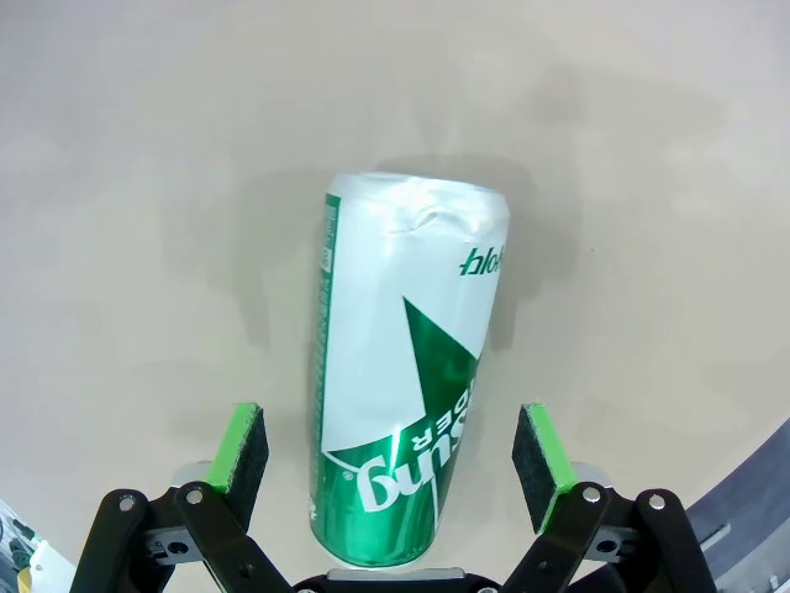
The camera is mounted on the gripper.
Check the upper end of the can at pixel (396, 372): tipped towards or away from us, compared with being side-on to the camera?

Towards

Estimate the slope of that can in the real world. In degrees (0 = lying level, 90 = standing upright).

1°

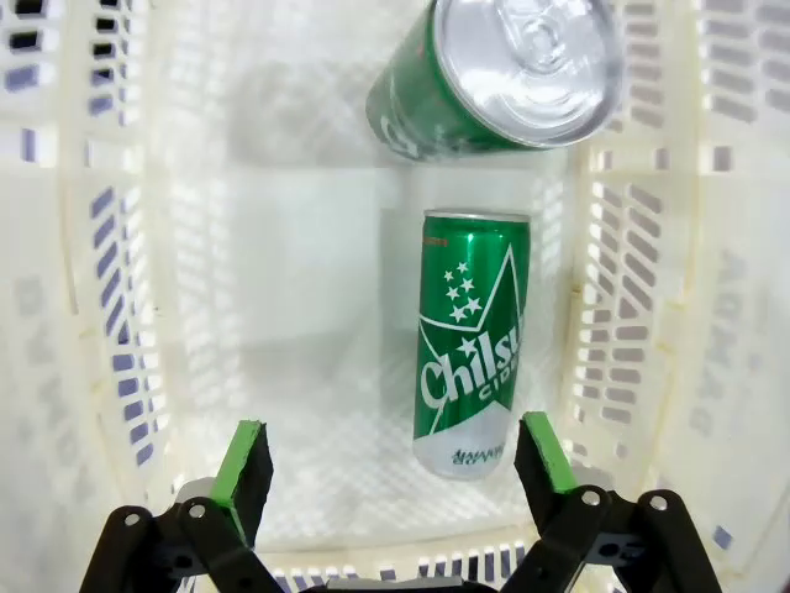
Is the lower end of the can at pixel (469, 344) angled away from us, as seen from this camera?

Yes

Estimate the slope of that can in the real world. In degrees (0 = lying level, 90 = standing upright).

1°

